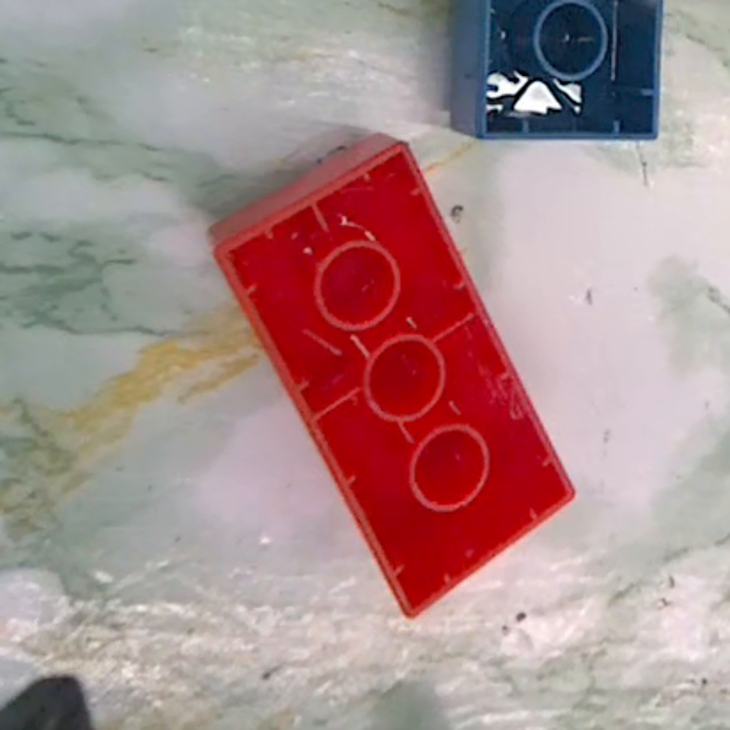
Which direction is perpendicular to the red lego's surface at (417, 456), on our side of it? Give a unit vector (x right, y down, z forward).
(0.15, 0.21, -0.97)
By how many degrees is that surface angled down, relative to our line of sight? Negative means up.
16
